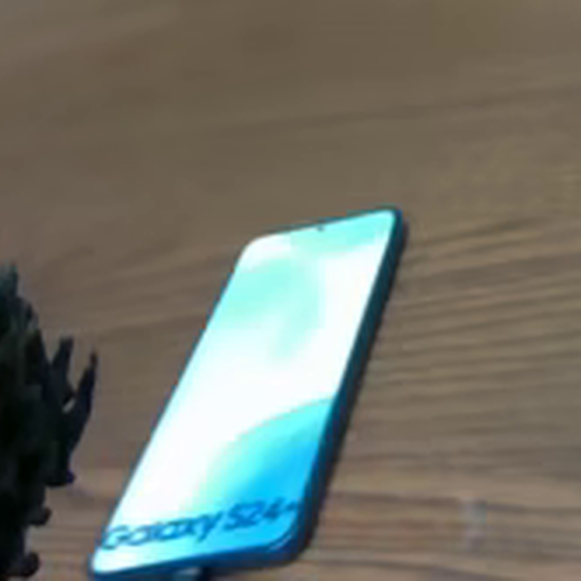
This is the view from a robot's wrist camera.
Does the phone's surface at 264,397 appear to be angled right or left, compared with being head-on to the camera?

left

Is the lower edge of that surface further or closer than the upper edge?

closer

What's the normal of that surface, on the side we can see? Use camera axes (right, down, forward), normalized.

(-0.44, -0.71, -0.55)

